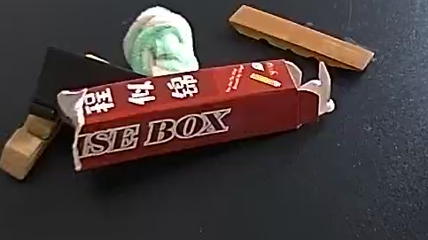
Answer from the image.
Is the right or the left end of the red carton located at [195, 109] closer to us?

Left.

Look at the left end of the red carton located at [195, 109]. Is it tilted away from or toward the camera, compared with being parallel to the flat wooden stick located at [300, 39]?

Toward.

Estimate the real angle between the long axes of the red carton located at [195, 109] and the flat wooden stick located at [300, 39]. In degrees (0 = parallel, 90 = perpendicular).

47°.

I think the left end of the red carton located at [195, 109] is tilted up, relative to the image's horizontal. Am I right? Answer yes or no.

No.

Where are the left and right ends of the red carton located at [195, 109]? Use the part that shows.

[62, 136] and [330, 88]

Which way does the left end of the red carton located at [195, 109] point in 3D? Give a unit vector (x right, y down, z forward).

[-0.97, 0.17, -0.20]

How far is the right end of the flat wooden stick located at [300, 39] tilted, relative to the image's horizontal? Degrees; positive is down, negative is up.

20

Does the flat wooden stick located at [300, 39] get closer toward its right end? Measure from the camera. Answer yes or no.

Yes.

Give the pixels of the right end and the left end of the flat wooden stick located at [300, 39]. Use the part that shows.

[370, 65] and [230, 15]

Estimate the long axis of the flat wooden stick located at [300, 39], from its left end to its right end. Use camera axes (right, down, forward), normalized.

[0.85, 0.35, -0.39]

